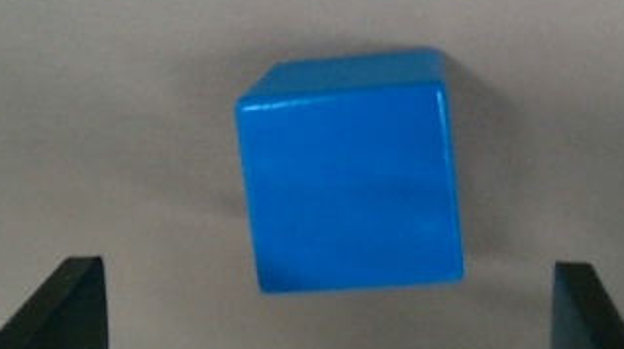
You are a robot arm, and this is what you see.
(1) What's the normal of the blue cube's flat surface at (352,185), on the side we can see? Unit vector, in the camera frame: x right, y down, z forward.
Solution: [-0.15, 0.31, -0.94]
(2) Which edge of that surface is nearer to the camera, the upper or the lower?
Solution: upper
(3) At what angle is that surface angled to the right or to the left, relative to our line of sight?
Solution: left by 6°
